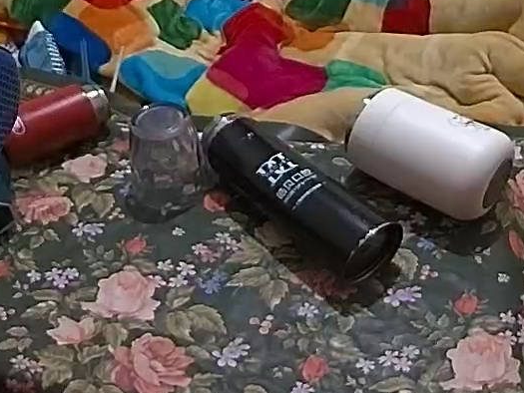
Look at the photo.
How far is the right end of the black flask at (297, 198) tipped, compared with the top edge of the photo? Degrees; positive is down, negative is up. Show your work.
Ends: right (387, 264); left (210, 128)
Result: 38
